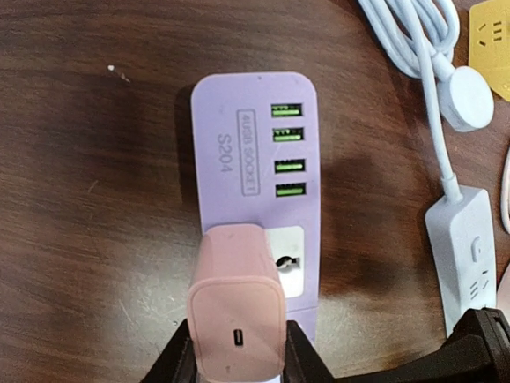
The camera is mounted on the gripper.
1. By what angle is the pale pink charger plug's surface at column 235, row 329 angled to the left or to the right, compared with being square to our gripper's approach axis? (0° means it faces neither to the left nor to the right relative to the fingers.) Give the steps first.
Normal (right, down, forward): [0.10, 0.17, -0.98]
Fingers: [-0.05, -0.44, 0.89]
Result: To the right by 3°
